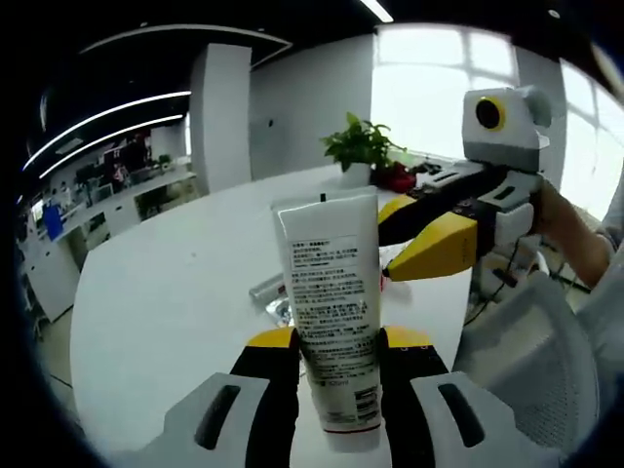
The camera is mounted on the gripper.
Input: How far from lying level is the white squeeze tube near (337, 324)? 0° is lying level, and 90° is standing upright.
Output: 66°
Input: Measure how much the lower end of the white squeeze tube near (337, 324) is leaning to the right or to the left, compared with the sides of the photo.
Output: 8° right
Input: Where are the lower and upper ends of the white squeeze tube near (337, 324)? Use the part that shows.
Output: (357, 451) and (320, 192)
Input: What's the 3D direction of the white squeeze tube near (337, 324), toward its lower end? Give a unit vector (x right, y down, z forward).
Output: (0.14, 0.99, 0.07)
